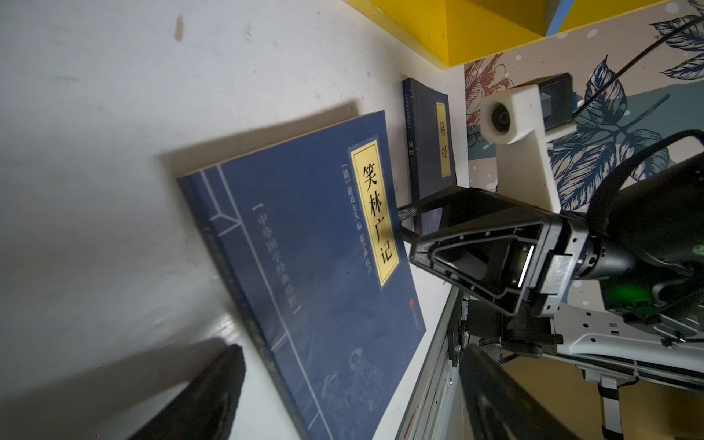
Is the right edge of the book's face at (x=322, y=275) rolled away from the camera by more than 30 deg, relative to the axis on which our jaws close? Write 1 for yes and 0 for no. 1
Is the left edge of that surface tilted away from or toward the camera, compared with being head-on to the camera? toward
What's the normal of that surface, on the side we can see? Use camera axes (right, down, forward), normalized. x=0.81, y=0.00, z=-0.59
